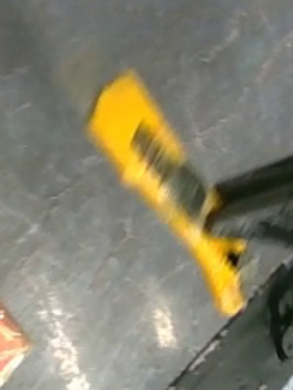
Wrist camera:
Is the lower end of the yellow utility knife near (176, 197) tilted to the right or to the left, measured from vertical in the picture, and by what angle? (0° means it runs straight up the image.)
33 degrees to the right
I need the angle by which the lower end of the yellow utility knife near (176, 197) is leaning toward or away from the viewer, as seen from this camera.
50 degrees away from the viewer
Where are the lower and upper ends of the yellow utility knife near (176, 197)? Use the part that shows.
(247, 305) and (103, 87)
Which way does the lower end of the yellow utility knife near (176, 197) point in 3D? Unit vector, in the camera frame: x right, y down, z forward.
(0.40, 0.56, 0.72)
